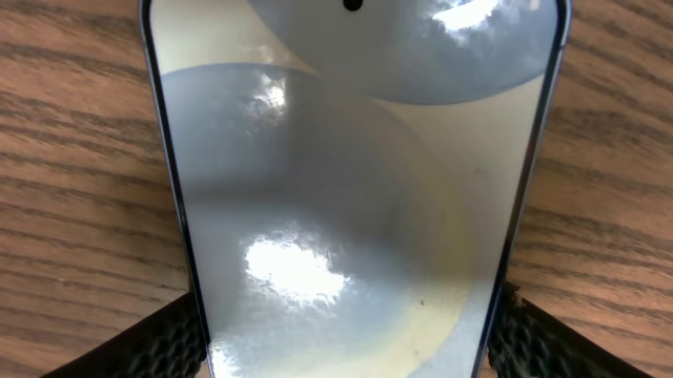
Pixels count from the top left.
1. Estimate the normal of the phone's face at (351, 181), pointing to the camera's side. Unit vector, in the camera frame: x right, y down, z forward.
x=0.00, y=0.37, z=-0.93
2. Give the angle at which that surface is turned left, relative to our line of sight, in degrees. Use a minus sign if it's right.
-3
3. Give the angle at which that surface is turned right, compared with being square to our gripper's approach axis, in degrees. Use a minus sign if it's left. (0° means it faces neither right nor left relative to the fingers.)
0
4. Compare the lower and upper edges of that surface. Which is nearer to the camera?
the upper edge
